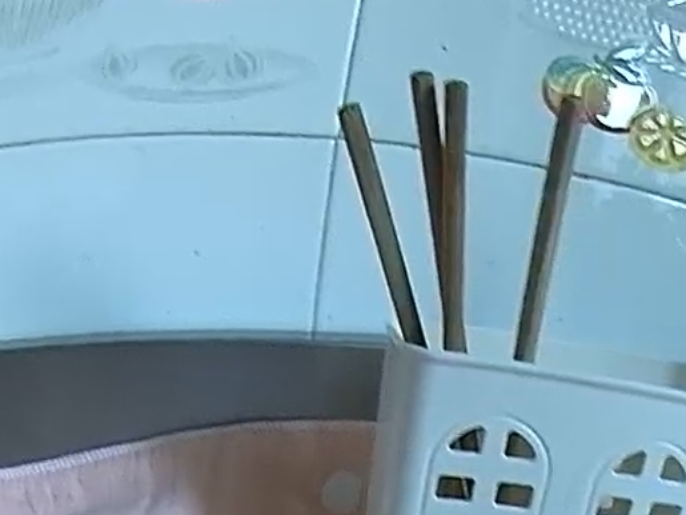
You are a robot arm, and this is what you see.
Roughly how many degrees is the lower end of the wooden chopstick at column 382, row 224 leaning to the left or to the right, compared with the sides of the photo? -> 16 deg to the right
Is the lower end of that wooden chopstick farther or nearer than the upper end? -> farther
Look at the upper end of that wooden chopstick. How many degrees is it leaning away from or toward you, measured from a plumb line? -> 19 deg toward me
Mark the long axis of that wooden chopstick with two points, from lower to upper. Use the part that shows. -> column 416, row 348 and column 346, row 103
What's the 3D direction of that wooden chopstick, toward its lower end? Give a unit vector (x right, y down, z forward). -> (0.28, 0.89, 0.37)
